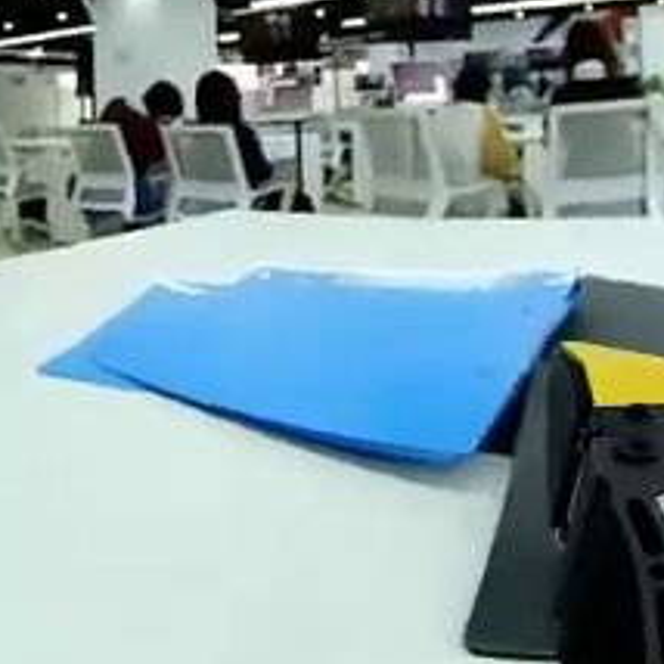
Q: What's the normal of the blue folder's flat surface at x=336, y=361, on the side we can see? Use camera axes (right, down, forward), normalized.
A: (-0.15, -0.89, -0.43)
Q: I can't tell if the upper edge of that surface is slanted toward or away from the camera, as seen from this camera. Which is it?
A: away
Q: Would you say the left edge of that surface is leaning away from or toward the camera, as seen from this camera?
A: away
